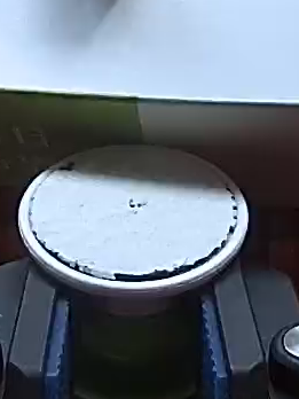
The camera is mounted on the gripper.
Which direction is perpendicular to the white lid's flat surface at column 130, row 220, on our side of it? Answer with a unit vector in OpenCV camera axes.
[-0.02, -0.74, -0.67]
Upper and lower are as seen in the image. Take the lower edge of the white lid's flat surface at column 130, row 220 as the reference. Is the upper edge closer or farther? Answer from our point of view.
Farther.
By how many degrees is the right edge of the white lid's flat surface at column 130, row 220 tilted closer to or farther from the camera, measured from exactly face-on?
Closer to the camera by 3°.
